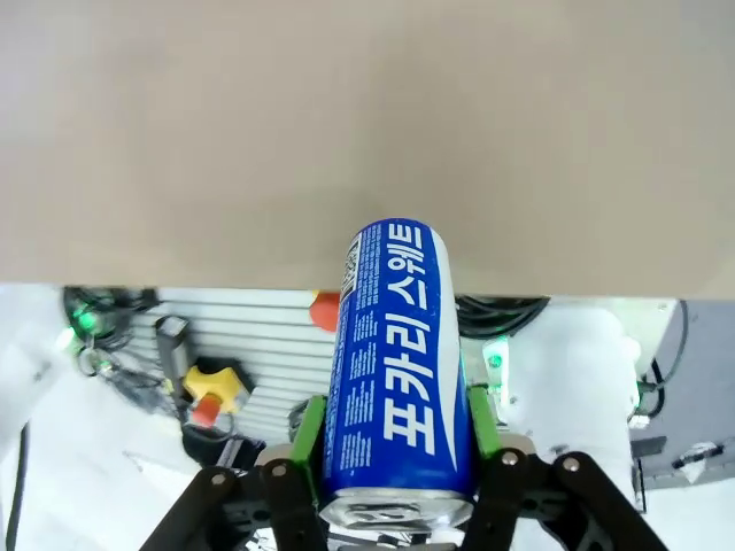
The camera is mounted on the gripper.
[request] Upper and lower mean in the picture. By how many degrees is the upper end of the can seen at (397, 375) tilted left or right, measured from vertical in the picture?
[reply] 1 degree left
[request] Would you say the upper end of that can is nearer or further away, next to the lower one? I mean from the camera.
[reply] further away
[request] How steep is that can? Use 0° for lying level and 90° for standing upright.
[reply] 79 degrees
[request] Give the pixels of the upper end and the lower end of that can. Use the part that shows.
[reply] (394, 218) and (397, 533)
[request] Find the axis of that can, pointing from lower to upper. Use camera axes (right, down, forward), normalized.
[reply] (0.03, -0.74, 0.68)
